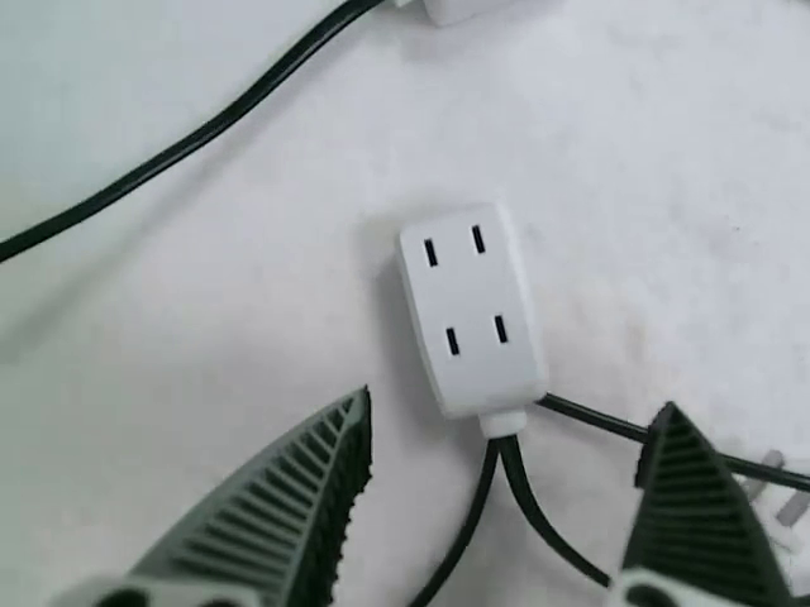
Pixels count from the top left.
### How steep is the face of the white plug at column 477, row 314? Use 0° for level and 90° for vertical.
3 degrees

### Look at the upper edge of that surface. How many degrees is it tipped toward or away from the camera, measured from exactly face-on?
Toward the camera by 2 degrees

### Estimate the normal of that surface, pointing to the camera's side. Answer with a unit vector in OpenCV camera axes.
[-0.08, 0.01, -1.00]

